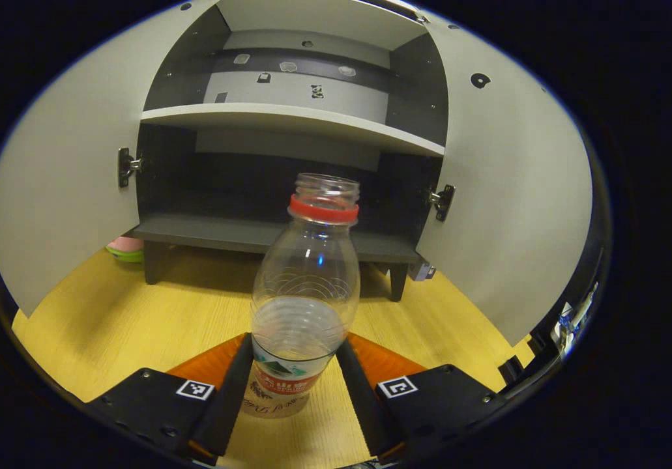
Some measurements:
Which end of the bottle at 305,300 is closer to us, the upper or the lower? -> The upper end
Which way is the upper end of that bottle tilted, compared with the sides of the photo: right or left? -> Right
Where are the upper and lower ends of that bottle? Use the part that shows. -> 330,176 and 274,419
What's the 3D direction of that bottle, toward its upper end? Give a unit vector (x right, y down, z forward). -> [0.18, -0.98, -0.12]
